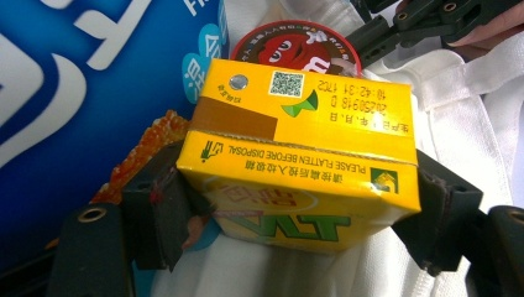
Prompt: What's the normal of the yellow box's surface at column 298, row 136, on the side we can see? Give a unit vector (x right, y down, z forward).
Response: (-0.02, -0.39, -0.92)

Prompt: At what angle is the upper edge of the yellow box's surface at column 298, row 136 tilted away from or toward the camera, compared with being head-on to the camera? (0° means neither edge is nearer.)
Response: 25 deg away from the camera

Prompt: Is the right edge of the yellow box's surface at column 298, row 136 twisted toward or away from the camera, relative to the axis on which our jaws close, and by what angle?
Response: 1 deg toward the camera

